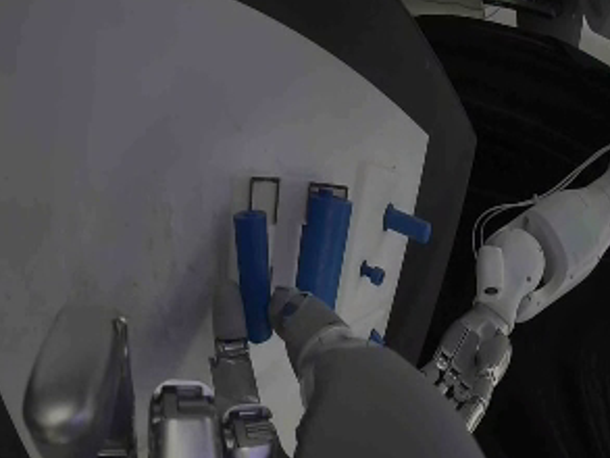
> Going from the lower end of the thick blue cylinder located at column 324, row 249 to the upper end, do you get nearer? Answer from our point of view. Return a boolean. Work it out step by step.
Ends: upper column 331, row 192; lower column 317, row 304
Axis, lower to upper (right, down, forward): [0.12, -0.97, -0.19]
Result: True
